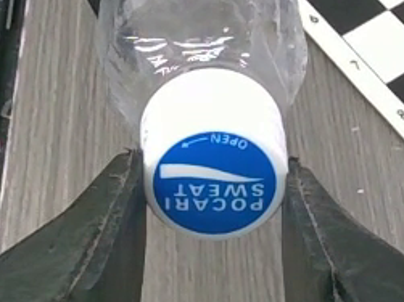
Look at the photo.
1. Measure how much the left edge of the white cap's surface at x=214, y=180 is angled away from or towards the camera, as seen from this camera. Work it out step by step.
Normal (right, down, forward): [0.04, 0.45, -0.89]
Result: Towards by 4 degrees
